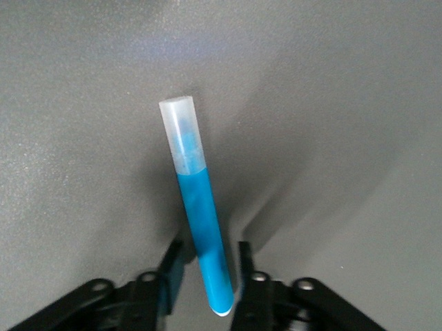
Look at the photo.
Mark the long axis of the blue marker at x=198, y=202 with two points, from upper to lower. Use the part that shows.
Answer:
x=175, y=98 and x=224, y=315
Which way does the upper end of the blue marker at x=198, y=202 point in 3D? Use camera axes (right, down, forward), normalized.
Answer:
x=-0.17, y=-0.93, z=-0.32
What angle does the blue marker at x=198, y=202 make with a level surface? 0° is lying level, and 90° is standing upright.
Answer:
2 deg.
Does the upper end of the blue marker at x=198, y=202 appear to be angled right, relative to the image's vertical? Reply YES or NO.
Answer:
NO
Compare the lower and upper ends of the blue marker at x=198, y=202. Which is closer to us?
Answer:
Upper.
